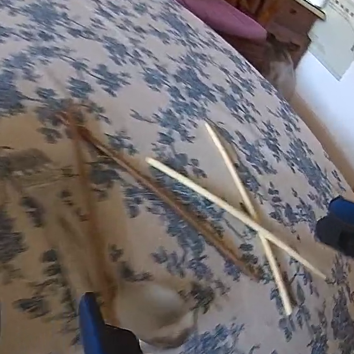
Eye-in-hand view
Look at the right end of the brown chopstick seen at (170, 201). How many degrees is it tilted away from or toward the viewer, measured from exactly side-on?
Toward the viewer by 1 degree.

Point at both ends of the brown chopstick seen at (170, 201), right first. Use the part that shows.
(260, 283) and (74, 125)

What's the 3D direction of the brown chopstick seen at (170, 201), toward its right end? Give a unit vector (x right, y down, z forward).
(0.78, 0.62, -0.04)

